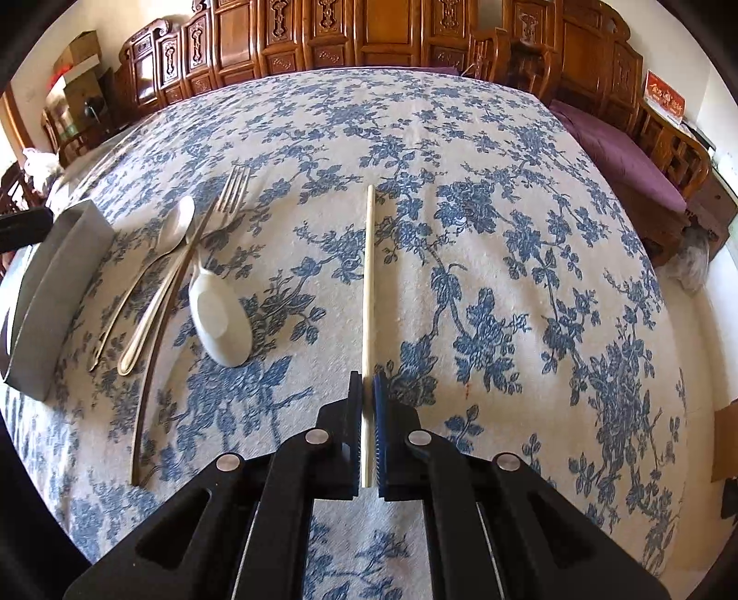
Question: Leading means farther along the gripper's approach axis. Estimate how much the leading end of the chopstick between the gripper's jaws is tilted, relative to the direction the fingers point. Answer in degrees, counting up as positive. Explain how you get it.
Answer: Ends: upper 369,185; lower 366,487
Axis, lower to upper (right, down, forward): x=0.01, y=-0.85, z=0.53
Fingers: x=-0.01, y=-0.22, z=0.98
Result: 45

